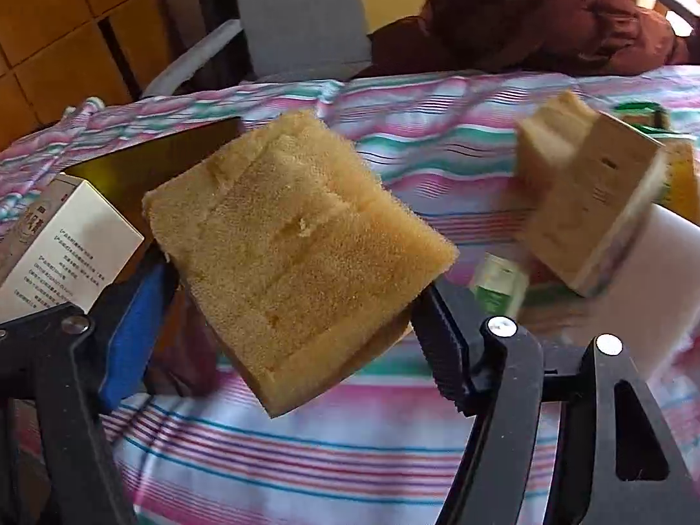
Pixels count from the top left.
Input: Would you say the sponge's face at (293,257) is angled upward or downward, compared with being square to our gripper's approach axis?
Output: up
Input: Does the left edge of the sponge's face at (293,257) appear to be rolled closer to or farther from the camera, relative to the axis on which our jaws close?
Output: farther
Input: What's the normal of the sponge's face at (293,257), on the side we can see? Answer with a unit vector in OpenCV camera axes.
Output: (-0.01, -0.11, -0.99)
